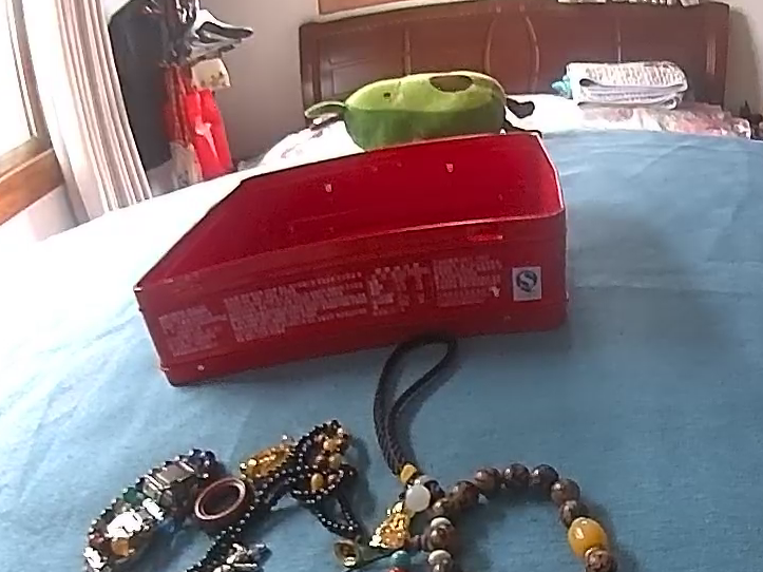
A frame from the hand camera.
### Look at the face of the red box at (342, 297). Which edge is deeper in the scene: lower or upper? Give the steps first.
Normal (right, down, forward): x=-0.12, y=0.39, z=-0.91
Result: Lower

